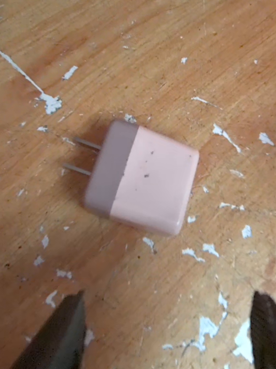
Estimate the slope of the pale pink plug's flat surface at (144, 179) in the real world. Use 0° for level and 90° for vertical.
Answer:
3°.
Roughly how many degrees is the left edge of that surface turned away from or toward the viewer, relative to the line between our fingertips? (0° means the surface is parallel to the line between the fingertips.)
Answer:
Toward by 10°.
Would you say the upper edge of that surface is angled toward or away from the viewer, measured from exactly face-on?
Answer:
Away.
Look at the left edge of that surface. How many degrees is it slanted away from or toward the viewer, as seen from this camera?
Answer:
Toward by 6°.
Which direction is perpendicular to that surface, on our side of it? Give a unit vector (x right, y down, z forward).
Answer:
[0.09, -0.16, -0.98]
